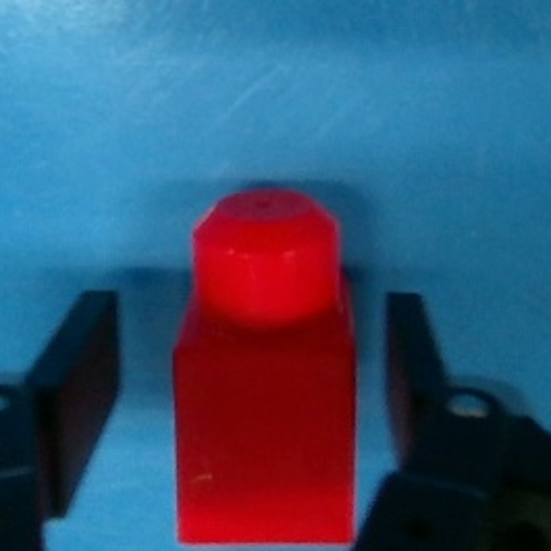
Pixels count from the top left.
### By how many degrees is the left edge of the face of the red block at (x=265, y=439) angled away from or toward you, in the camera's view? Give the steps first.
Normal (right, down, forward): x=-0.05, y=0.38, z=-0.92
Result: away by 4 degrees

